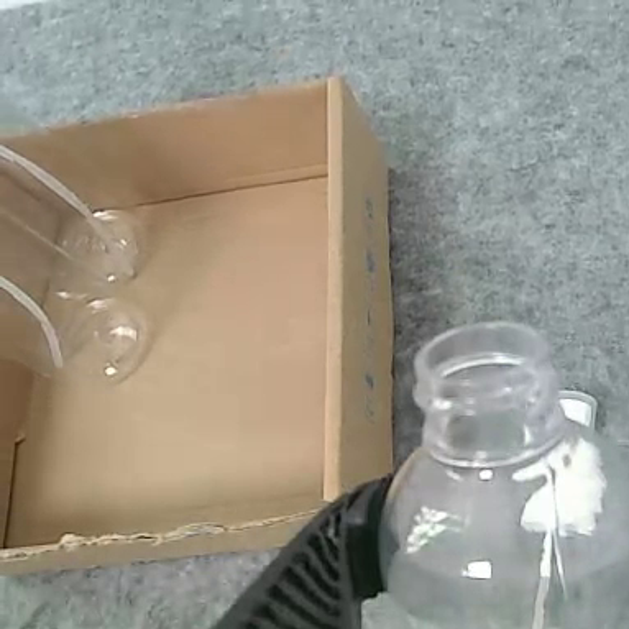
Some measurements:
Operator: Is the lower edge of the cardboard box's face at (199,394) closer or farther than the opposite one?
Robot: Closer
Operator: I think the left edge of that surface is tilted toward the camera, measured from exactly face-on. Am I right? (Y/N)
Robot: N
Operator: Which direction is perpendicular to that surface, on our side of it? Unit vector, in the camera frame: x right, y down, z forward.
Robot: x=-0.42, y=-0.42, z=-0.81
